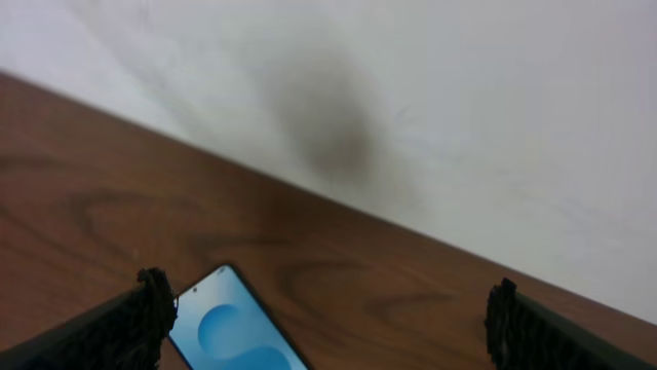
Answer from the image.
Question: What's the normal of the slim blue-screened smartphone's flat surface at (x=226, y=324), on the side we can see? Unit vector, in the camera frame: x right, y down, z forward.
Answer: (0.34, -0.42, -0.84)

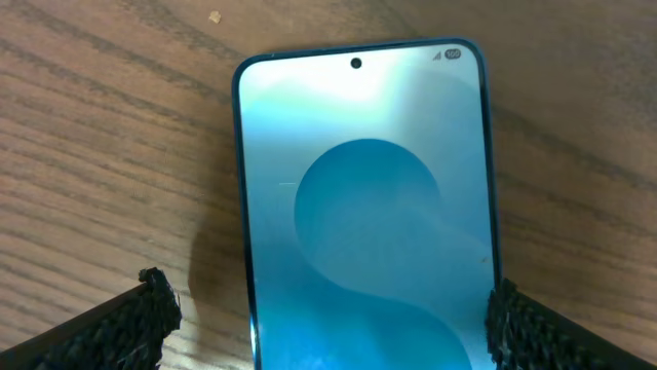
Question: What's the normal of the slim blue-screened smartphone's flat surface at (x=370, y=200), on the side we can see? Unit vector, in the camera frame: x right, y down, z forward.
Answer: (-0.06, -0.02, -1.00)

